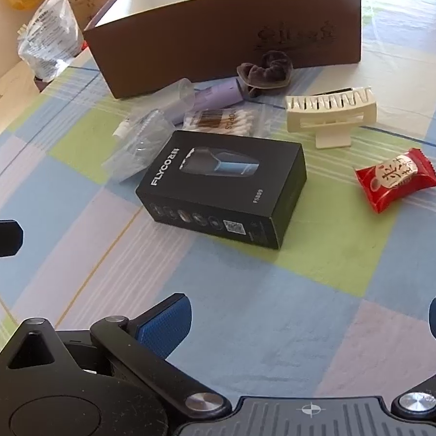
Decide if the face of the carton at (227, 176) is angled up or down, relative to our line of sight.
Up
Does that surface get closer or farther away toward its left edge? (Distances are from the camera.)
Farther away
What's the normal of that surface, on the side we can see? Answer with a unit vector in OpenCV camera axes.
[-0.27, -0.57, -0.77]
